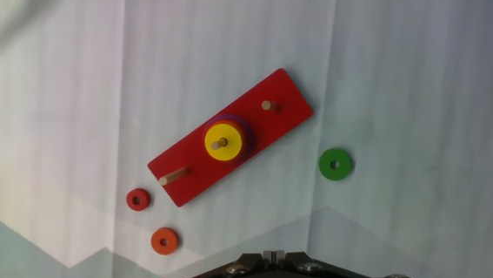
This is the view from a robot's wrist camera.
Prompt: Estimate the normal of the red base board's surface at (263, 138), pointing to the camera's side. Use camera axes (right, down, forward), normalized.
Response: [-0.16, 0.10, -0.98]

